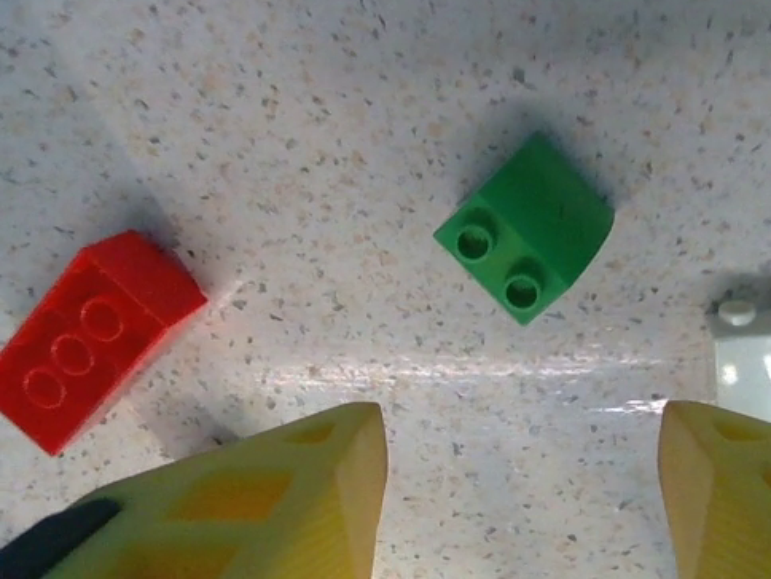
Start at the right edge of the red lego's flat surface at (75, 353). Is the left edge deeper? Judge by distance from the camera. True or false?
true
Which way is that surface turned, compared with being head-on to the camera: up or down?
down
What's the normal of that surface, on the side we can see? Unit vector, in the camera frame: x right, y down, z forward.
(-0.32, 0.33, -0.89)
